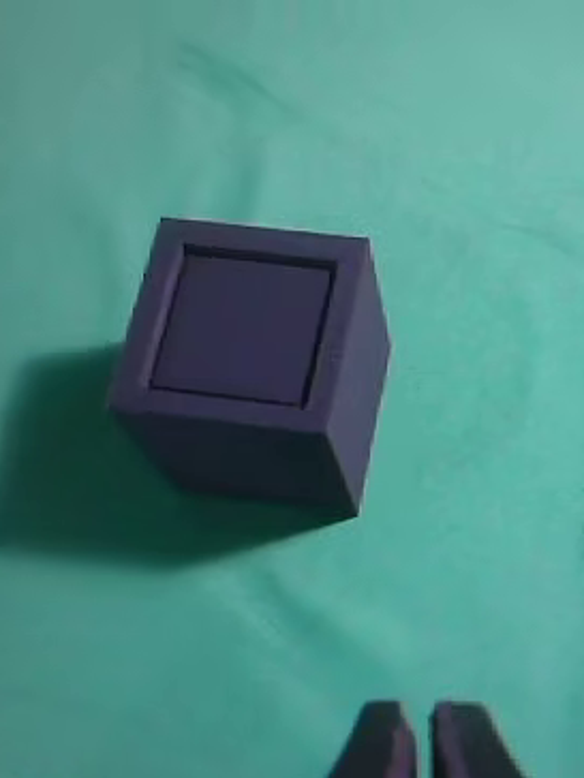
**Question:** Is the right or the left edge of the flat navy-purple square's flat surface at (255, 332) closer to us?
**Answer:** Right

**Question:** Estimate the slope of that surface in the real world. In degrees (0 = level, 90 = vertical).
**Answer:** 1°

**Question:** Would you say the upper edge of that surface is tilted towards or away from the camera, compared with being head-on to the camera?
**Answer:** Away

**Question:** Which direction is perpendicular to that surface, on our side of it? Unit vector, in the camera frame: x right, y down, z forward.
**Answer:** x=-0.20, y=-0.49, z=-0.85

